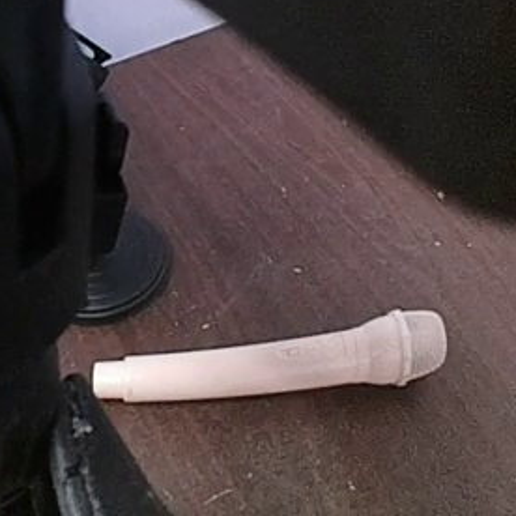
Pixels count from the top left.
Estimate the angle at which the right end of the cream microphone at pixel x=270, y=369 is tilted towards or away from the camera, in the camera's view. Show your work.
Ends: right x=446, y=339; left x=94, y=382
Axis, left to right (right, down, forward): x=0.99, y=-0.11, z=0.04
Result: away from the camera by 3°
